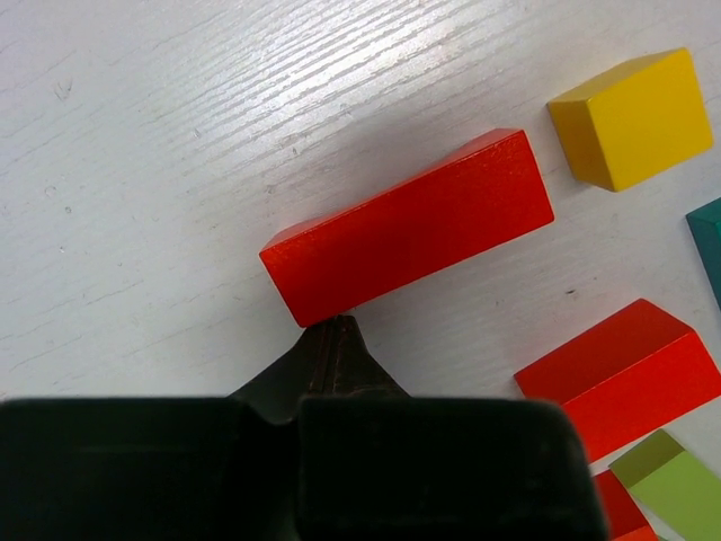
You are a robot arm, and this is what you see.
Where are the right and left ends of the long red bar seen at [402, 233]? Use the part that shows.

[540, 172] and [275, 290]

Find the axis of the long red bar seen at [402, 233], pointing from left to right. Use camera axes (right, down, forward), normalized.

[0.90, -0.40, -0.16]

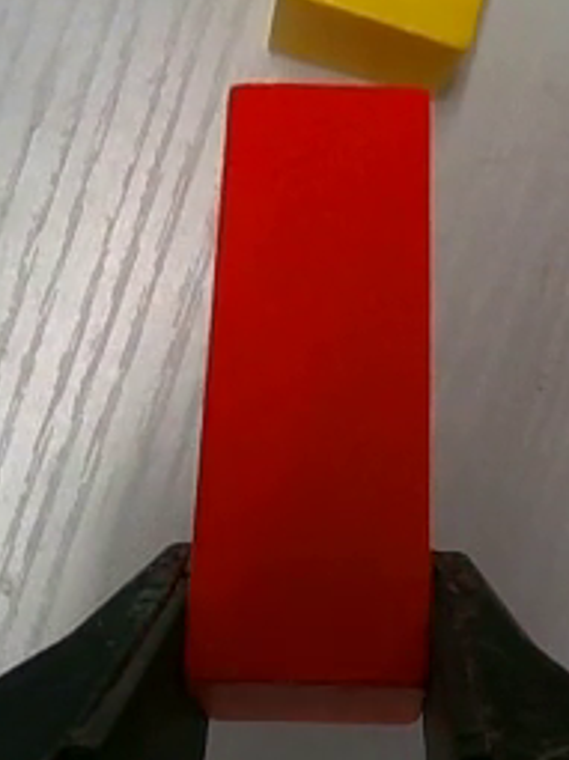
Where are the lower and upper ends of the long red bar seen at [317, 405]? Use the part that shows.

[310, 720] and [324, 85]

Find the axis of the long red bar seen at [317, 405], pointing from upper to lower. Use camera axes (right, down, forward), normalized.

[-0.03, 0.97, -0.23]

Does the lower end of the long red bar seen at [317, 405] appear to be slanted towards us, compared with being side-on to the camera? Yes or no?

Yes

